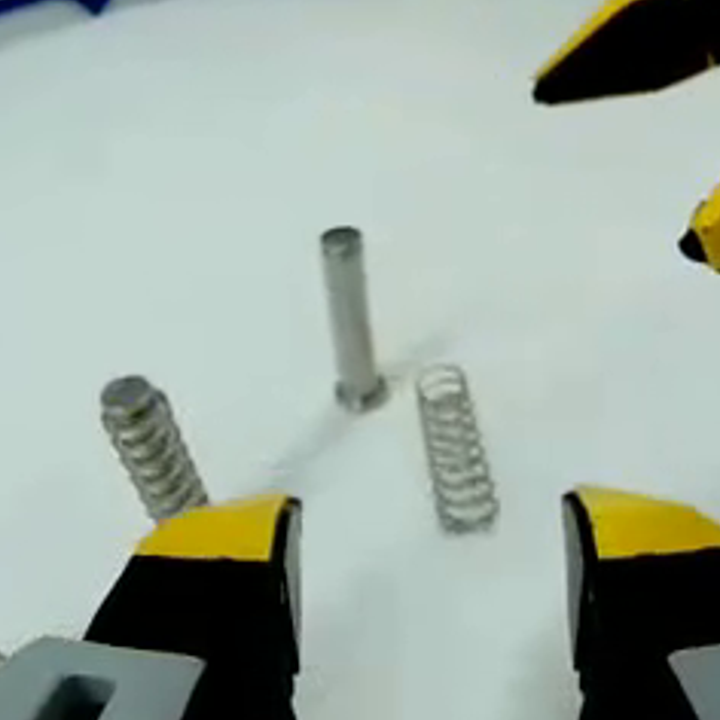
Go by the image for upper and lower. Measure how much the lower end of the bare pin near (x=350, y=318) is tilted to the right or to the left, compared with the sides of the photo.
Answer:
8 degrees to the right
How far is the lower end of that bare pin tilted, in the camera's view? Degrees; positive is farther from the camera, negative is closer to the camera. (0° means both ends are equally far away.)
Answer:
38
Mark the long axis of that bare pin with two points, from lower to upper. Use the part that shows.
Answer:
(x=363, y=410) and (x=338, y=227)
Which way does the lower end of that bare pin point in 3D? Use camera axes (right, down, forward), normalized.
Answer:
(0.10, 0.75, 0.66)
